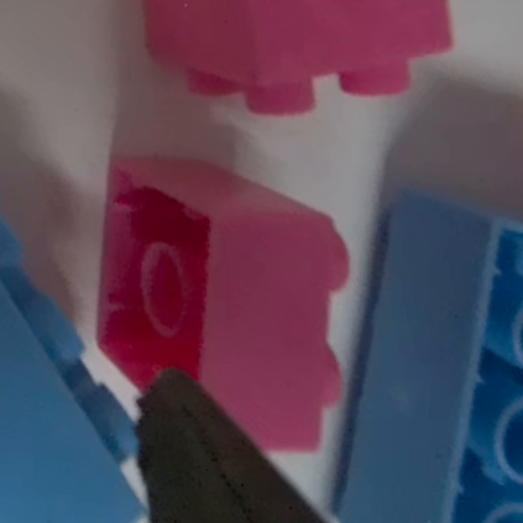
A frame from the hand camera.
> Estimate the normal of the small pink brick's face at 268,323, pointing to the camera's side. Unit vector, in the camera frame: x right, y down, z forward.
[0.53, 0.29, -0.80]
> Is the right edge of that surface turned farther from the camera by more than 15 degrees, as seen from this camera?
yes
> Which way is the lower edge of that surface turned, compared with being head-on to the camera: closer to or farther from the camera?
farther from the camera
